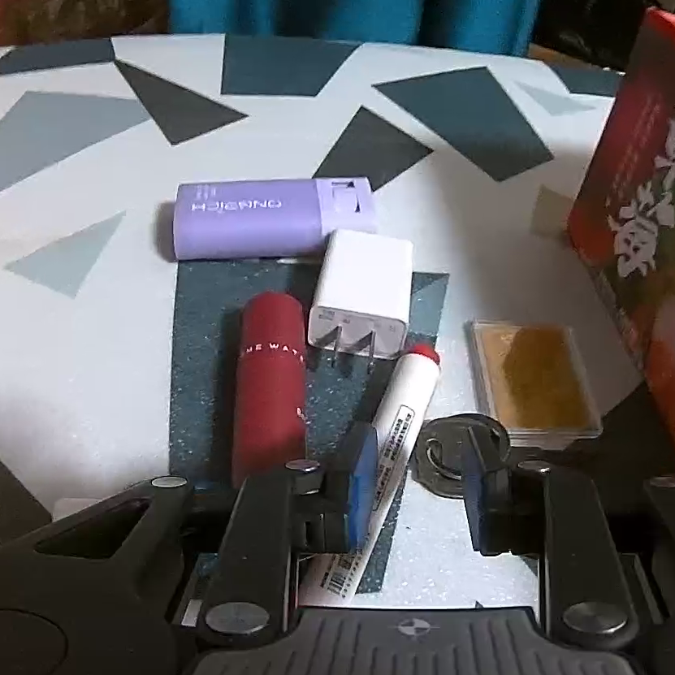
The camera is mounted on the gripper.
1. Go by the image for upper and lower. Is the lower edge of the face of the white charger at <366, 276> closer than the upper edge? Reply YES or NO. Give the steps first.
Normal (right, down, forward): (0.09, -0.64, -0.76)
Result: YES
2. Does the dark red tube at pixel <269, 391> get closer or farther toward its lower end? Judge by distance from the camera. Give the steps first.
Ends: lower <261, 490>; upper <278, 292>
Axis, upper to lower (right, down, forward): (-0.01, 0.78, -0.63)
Result: closer
